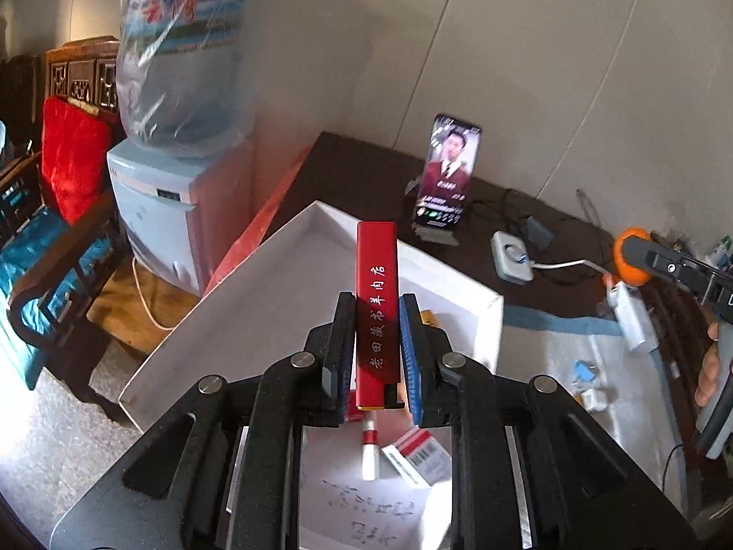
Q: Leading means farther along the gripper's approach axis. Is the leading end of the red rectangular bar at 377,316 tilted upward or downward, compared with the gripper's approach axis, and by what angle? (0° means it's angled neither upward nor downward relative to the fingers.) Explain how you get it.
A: Ends: upper 376,221; lower 379,409
Axis, lower to upper (right, down, forward): [0.00, -0.93, 0.37]
Fingers: [0.02, -0.40, 0.92]
Result: up by 45 degrees
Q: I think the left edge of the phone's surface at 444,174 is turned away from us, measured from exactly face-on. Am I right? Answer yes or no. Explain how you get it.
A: Normal (right, down, forward): [0.14, 0.38, -0.91]
Result: no
